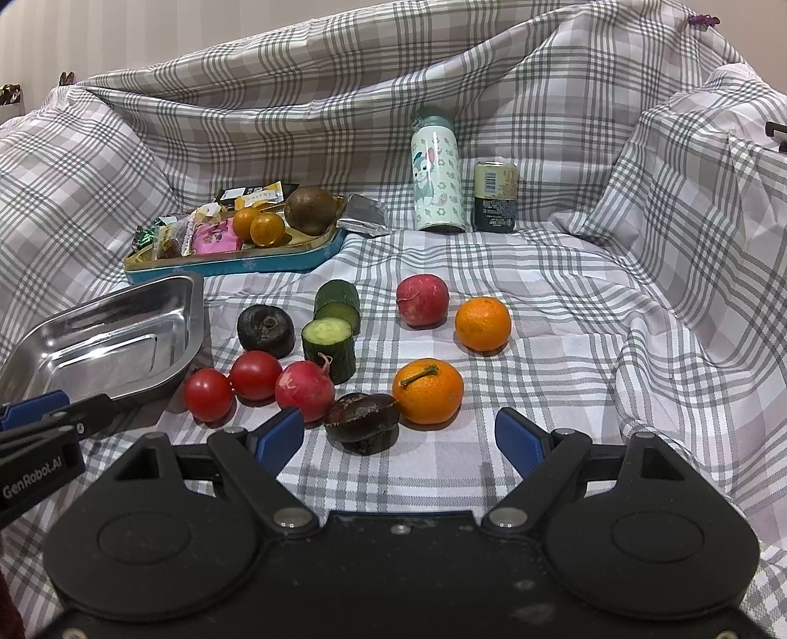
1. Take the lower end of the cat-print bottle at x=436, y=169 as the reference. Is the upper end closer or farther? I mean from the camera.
farther
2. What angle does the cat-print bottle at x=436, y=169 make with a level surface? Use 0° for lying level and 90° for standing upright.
47°
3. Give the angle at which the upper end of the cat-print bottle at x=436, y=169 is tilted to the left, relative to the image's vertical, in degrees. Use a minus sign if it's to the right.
5
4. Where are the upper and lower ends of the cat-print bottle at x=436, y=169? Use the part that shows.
x=430, y=107 and x=440, y=232
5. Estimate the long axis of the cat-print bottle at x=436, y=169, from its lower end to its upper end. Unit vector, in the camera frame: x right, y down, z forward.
(-0.03, -0.99, 0.13)
